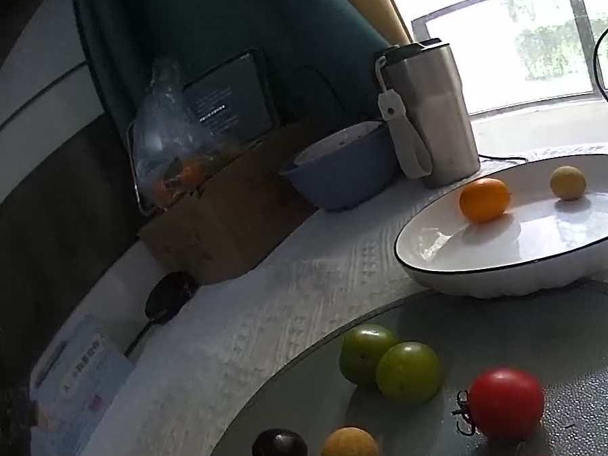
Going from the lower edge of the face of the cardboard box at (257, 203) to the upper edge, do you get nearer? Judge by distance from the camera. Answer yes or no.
No
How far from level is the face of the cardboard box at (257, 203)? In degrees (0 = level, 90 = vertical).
87°
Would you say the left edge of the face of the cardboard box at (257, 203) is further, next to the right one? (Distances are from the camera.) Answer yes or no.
No
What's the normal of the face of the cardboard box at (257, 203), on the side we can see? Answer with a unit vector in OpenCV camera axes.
x=0.63, y=-0.13, z=-0.77
